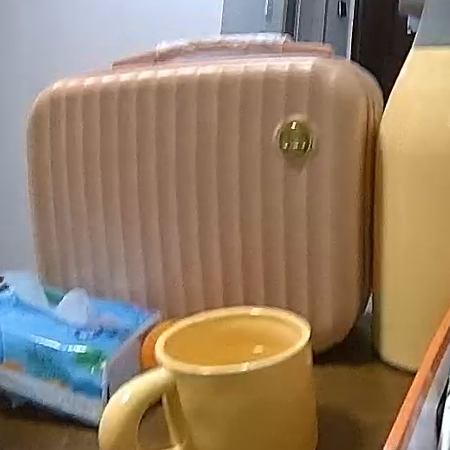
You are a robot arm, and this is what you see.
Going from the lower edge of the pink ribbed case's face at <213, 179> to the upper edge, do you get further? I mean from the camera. no
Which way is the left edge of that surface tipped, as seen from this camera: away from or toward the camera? away from the camera
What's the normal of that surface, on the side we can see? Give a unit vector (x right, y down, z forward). [-0.35, 0.21, -0.91]
